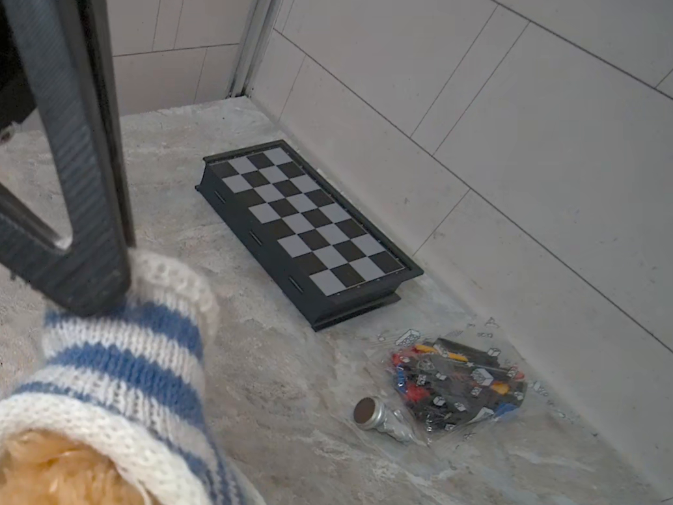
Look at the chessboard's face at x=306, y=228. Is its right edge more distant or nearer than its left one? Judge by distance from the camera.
More distant
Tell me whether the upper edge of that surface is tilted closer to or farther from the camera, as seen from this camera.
Farther
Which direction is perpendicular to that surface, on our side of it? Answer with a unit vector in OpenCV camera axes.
(0.43, -0.72, -0.54)
